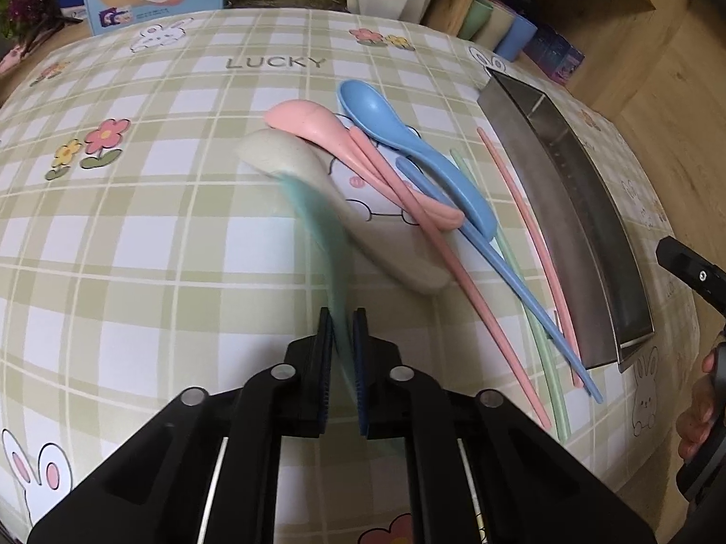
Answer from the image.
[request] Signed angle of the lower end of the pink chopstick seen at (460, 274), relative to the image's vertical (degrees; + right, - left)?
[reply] 33
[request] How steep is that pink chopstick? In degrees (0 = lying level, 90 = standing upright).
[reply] 4 degrees.
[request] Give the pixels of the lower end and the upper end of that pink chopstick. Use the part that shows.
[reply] (548, 429) and (351, 127)
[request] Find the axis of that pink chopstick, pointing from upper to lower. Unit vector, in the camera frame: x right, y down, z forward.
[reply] x=0.54, y=0.83, z=-0.11
